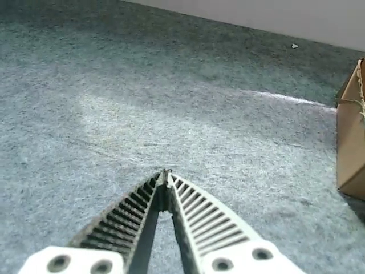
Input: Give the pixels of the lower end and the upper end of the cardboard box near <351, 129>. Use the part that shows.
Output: <348, 197> and <353, 59>
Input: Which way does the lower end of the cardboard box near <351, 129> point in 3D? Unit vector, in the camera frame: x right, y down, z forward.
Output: [-0.37, 0.77, -0.52]
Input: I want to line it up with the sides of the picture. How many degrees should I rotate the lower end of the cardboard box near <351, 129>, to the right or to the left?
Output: turn it 2° right
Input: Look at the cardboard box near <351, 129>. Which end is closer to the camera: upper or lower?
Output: lower
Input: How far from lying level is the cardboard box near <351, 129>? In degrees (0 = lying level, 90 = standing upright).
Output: 8°
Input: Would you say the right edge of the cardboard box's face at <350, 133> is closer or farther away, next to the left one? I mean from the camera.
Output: closer
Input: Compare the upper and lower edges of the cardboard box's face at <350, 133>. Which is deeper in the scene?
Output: upper
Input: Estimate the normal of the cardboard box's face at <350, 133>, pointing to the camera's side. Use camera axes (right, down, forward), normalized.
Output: [-0.93, -0.30, 0.22]
